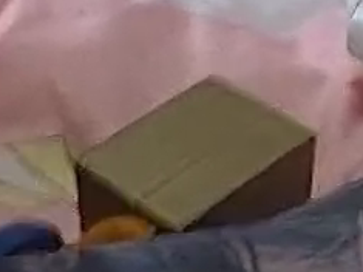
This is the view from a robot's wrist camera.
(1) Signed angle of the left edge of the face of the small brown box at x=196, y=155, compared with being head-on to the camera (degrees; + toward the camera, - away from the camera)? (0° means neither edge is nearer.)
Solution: -1
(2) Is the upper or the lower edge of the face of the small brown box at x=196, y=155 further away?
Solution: the upper edge
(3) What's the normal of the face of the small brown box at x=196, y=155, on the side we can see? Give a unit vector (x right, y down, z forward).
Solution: x=-0.02, y=-0.77, z=-0.63
